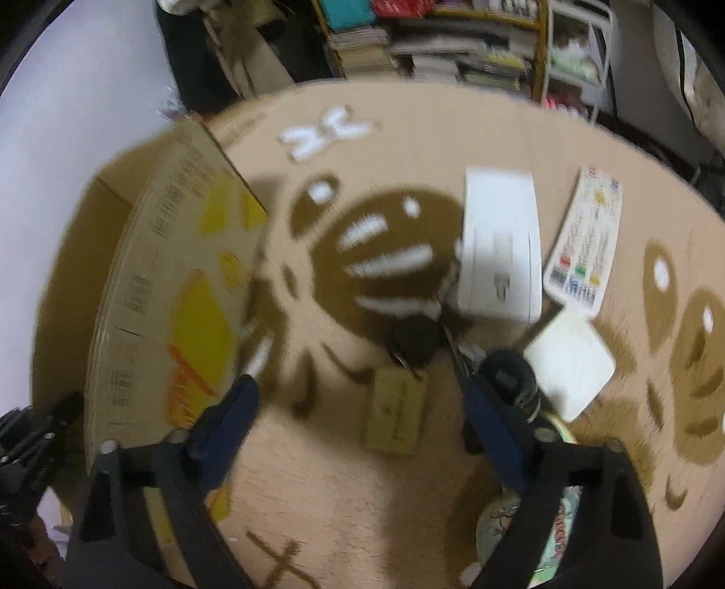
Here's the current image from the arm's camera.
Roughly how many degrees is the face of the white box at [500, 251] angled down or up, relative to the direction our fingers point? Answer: up by 35°
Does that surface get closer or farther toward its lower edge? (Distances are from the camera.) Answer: closer
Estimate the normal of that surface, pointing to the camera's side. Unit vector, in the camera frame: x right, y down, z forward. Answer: [-0.28, -0.35, -0.89]
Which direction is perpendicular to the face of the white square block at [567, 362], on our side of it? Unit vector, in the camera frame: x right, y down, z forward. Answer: [-0.26, -0.38, -0.89]
